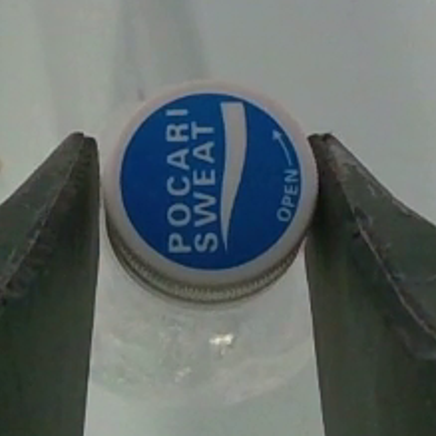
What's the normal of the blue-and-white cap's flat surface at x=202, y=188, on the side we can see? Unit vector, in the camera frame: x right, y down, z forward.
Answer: (0.08, -0.26, -0.96)
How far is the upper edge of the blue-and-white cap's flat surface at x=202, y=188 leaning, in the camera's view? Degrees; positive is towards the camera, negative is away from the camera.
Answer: -17
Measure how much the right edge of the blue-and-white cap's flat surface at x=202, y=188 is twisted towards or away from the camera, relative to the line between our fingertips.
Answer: away from the camera by 5 degrees
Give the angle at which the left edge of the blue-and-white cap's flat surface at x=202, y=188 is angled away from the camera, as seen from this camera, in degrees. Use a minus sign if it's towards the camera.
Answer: -4
